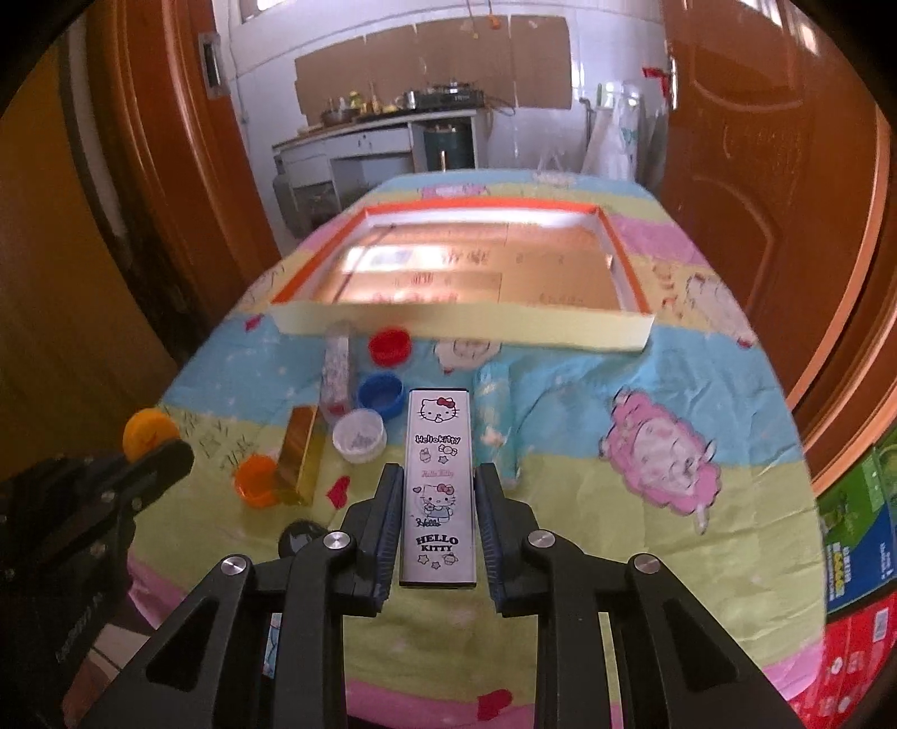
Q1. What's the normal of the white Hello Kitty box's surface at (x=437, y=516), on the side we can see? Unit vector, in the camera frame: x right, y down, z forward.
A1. (-0.01, -0.61, -0.79)

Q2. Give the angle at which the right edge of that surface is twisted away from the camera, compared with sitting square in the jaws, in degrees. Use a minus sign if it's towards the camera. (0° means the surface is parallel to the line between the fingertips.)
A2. -2

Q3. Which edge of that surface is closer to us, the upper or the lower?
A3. The lower edge

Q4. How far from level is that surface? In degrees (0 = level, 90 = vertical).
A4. 10 degrees

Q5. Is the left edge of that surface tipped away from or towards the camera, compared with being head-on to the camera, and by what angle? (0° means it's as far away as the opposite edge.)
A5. Away from the camera by 3 degrees

